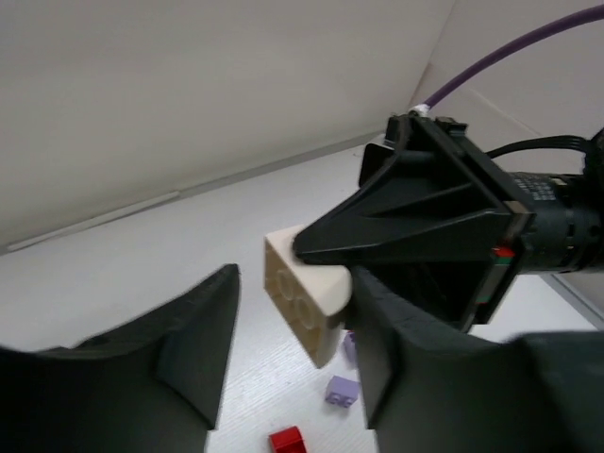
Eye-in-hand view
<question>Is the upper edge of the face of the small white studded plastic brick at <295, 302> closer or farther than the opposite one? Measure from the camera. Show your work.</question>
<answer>Normal (right, down, forward): [-0.83, 0.25, -0.50]
Result: closer</answer>
